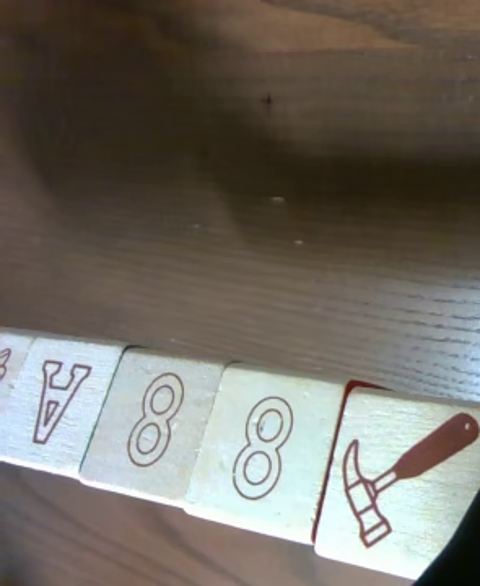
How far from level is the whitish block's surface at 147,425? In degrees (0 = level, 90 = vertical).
33 degrees
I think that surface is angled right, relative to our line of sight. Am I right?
no
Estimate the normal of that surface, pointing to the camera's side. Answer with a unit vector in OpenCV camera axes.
(-0.66, -0.31, -0.68)
